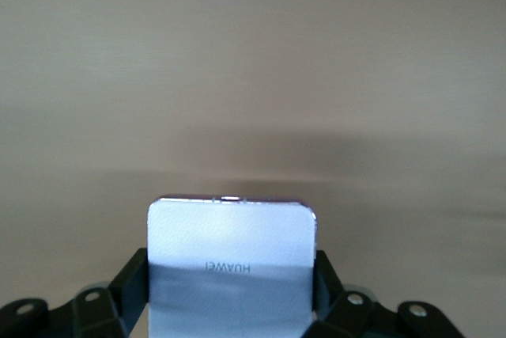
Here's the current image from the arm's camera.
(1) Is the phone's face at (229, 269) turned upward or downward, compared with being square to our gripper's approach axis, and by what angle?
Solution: 6° up
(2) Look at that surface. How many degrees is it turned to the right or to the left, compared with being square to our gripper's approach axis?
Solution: 4° left
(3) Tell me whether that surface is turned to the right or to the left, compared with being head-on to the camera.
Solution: left
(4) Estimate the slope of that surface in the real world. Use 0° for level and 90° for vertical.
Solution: 9°
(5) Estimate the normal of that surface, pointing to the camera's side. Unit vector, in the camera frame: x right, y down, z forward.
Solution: x=-0.07, y=0.07, z=-1.00
